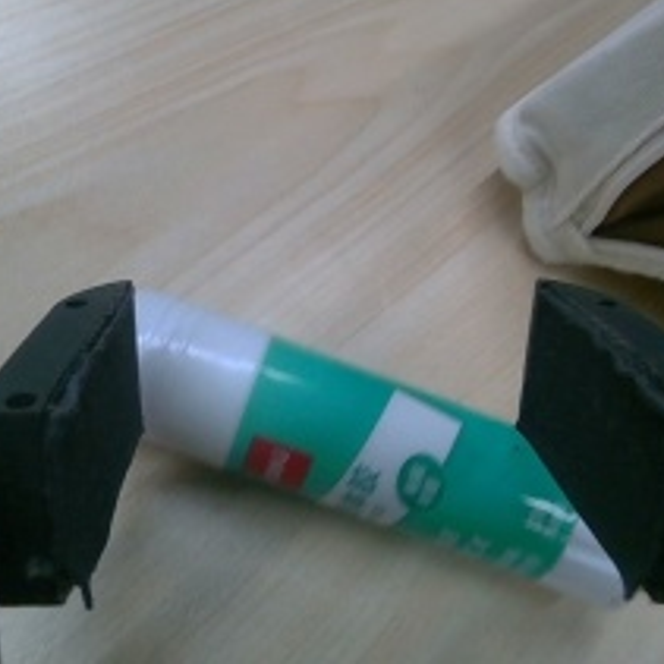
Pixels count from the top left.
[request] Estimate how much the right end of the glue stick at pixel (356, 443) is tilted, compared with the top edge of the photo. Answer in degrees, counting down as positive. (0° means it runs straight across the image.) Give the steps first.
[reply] Ends: right (635, 558); left (116, 343)
Result: 22
